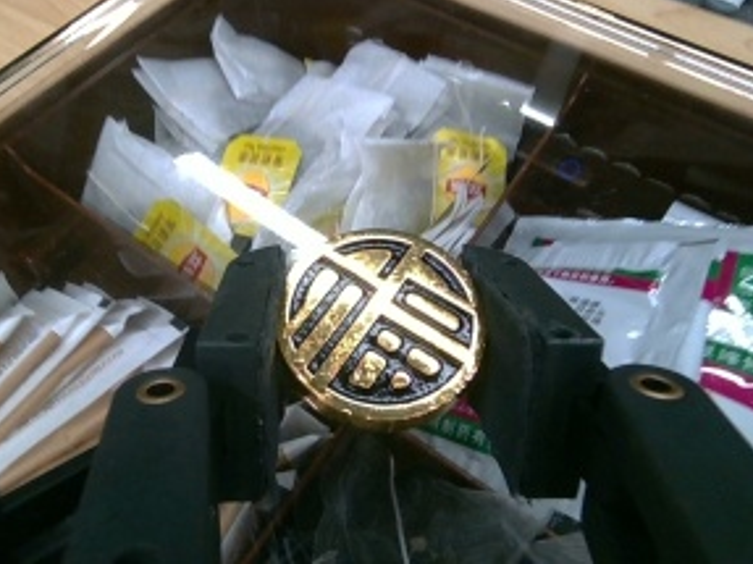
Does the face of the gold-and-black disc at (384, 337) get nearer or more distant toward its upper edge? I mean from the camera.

More distant

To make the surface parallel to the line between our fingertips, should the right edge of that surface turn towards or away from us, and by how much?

Turn it away from us by 4°

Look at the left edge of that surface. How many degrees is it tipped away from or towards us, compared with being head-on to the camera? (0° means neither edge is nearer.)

Towards by 3°

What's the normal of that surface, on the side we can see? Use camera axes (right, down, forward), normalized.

[0.03, -0.48, -0.88]

